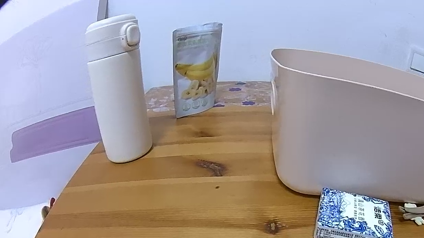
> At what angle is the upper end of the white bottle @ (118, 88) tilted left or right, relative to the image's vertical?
7° left.
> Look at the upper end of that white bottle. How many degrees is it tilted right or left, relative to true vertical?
1° right.
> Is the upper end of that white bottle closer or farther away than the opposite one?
Closer.
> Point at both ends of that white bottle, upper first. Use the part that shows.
(113, 15) and (132, 161)
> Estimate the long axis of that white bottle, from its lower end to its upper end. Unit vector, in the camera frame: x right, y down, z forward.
[-0.02, -0.91, -0.41]
